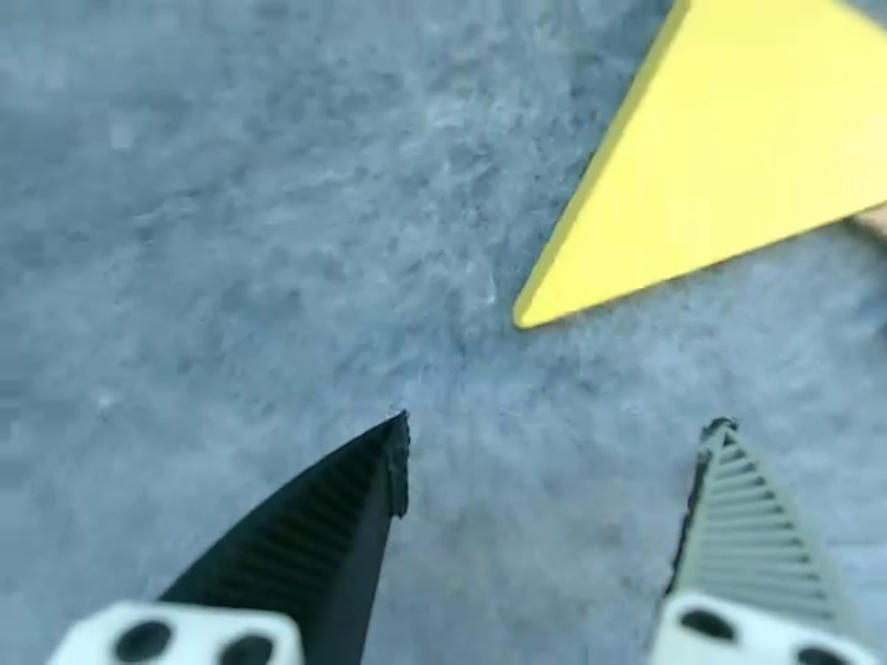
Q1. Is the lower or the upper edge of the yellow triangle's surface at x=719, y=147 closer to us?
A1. upper

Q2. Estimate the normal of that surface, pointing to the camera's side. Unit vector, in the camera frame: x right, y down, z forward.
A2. [0.05, 0.44, -0.90]

